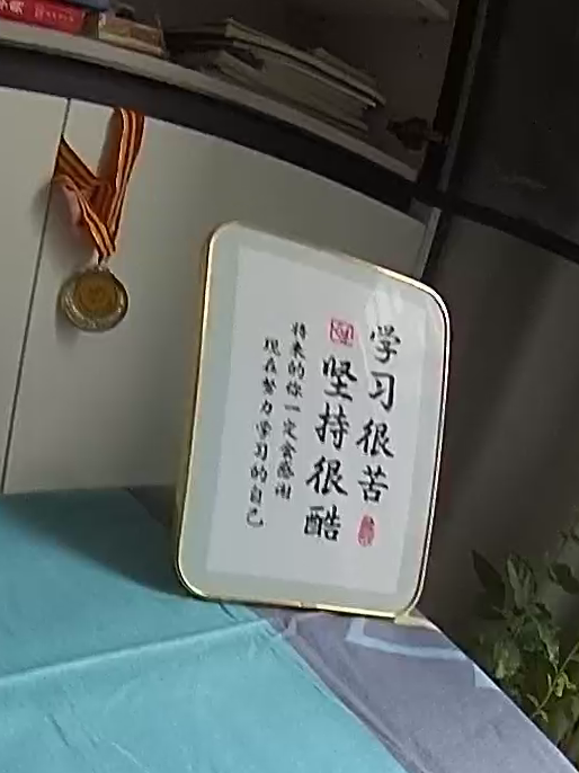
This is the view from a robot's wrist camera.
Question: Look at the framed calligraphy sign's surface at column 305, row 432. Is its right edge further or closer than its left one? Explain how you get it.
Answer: Normal (right, down, forward): [0.49, -0.10, -0.87]
Result: further

